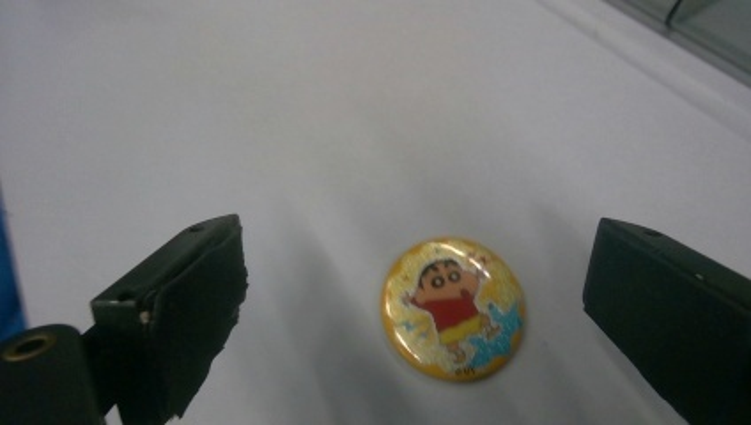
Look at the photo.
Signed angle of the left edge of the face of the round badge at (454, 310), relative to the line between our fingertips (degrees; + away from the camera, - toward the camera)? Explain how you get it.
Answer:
Normal (right, down, forward): x=-0.08, y=-0.43, z=-0.90
Line between the fingertips: x=1.00, y=0.01, z=0.01
Result: 5
